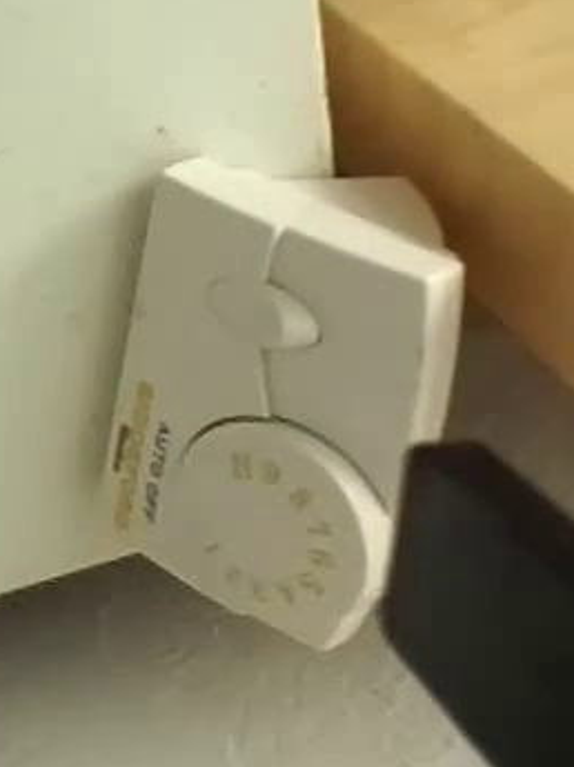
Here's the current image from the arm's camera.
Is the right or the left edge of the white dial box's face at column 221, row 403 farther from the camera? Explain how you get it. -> Normal (right, down, forward): (-0.58, 0.28, -0.77)
Result: The left edge.
